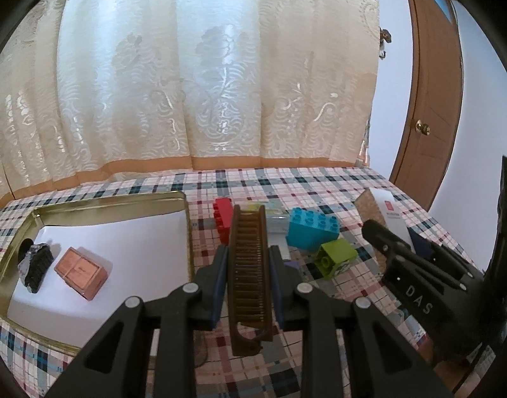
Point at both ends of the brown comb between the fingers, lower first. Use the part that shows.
column 253, row 356 and column 244, row 204
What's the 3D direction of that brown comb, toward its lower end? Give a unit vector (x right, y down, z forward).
[0.07, 0.76, -0.65]
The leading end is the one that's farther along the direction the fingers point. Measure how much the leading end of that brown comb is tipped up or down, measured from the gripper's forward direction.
up by 35 deg
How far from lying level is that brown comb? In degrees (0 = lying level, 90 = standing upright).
16 deg
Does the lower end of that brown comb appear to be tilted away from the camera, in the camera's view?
no
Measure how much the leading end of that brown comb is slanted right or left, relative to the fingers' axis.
left by 3 deg
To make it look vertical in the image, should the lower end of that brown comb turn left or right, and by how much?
turn it left by 3 deg
